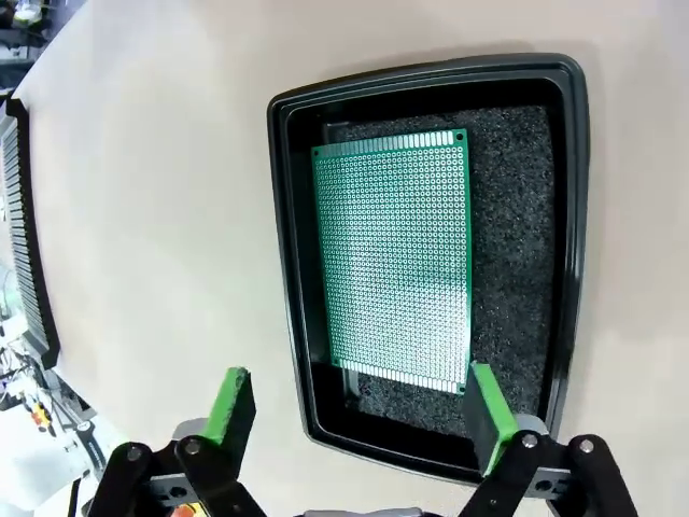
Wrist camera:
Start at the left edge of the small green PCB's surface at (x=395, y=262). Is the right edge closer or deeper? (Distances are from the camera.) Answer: closer
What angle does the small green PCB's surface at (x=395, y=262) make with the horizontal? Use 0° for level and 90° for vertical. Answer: 1 degree
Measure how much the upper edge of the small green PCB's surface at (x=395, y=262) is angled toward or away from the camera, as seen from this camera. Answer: toward the camera by 13 degrees
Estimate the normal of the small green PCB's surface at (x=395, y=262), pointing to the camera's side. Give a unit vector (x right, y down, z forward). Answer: x=-0.50, y=0.20, z=-0.84
